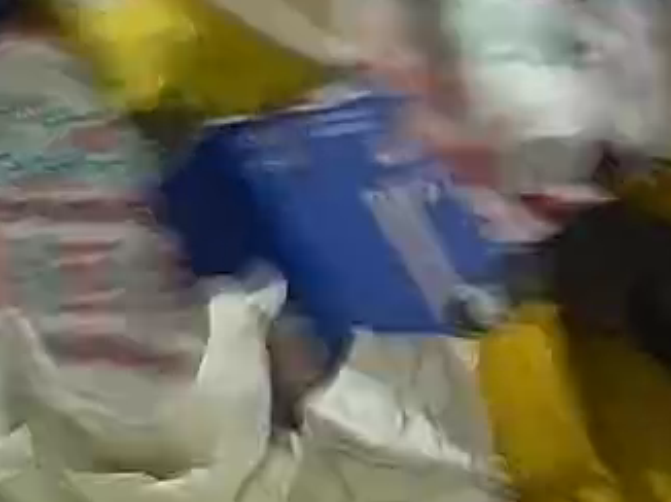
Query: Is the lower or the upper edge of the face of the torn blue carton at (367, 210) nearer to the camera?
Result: The lower edge.
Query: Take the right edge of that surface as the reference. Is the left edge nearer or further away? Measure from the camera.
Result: Nearer.
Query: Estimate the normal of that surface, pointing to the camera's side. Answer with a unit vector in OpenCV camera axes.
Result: (0.53, -0.54, -0.65)
